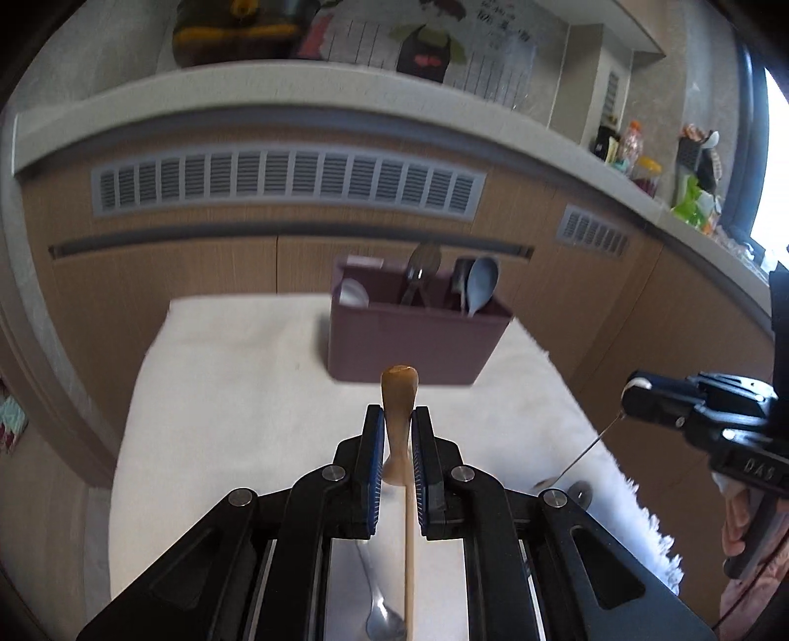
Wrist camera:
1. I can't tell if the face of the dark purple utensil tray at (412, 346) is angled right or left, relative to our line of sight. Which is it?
Right
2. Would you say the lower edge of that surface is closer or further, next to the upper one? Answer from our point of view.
Further
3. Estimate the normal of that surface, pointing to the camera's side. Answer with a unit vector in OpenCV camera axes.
[0.13, 0.63, -0.77]
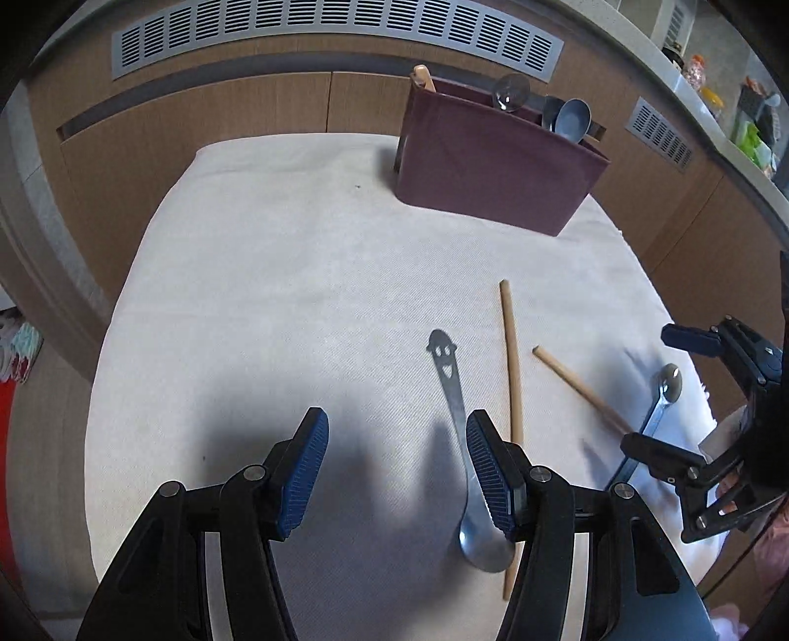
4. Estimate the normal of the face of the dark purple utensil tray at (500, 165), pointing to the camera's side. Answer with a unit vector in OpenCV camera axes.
[0.03, 0.84, -0.54]
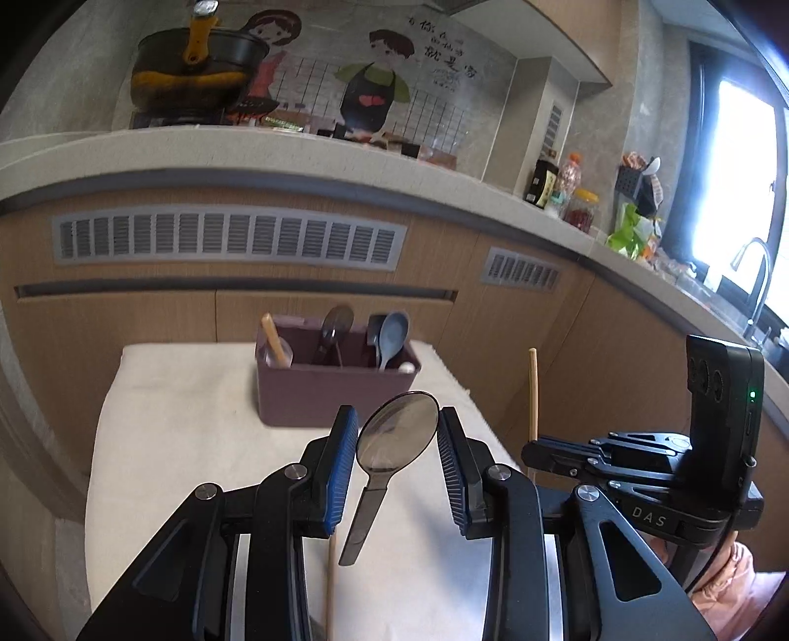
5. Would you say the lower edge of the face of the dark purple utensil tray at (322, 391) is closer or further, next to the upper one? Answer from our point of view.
Further
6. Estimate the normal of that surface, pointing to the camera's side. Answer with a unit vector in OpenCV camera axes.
[0.26, 0.55, -0.79]
